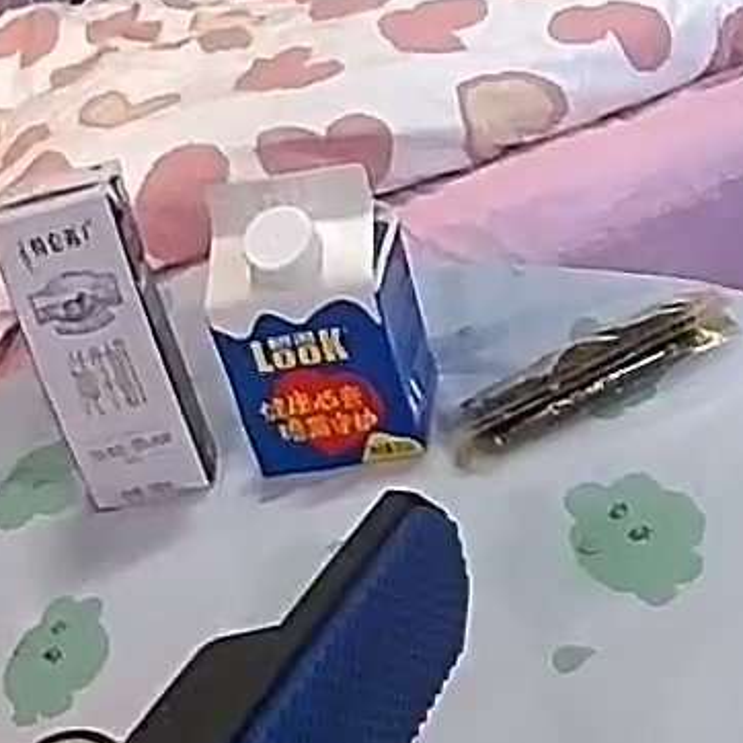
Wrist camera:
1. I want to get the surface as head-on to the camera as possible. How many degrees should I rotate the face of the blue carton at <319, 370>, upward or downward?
Turn it 28° upward.
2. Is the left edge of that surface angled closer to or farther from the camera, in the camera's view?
Farther from the camera.
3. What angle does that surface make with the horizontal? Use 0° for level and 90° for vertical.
88°.
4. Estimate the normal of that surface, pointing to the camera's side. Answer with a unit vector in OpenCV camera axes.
(-0.09, 0.46, -0.88)
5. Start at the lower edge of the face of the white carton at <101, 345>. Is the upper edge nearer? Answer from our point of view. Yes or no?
Yes.
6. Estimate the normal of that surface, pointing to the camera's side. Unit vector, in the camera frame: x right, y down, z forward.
(0.06, 0.46, -0.89)
